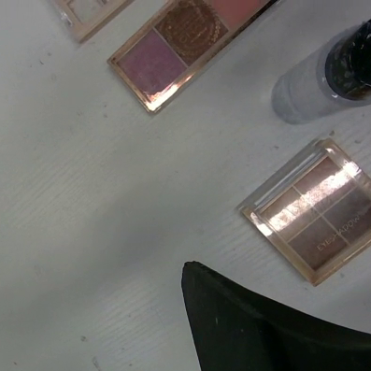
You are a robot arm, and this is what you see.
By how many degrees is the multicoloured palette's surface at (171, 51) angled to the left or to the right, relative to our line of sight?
Right by 2°.

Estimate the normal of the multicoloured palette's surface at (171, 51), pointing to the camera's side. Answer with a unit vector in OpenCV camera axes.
(0.09, 0.01, -1.00)

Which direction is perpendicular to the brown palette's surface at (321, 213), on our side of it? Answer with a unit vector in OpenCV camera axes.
(0.04, 0.01, -1.00)

